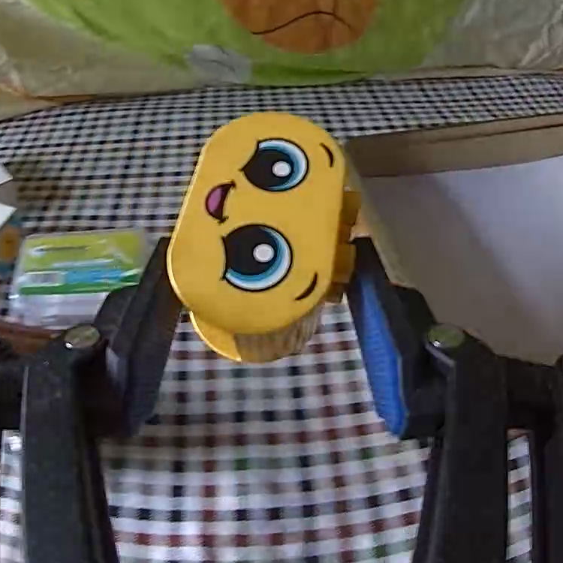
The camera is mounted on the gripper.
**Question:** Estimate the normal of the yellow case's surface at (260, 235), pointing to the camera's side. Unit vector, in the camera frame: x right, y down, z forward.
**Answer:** (0.00, -0.38, -0.93)

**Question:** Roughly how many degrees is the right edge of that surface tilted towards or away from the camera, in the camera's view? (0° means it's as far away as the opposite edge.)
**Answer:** 2 deg towards the camera

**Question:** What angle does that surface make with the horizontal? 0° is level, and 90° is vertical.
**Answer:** 16 deg

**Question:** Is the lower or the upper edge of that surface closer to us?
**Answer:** the lower edge

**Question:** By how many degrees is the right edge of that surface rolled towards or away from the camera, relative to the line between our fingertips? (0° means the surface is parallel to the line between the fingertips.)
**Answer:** 3 deg towards the camera

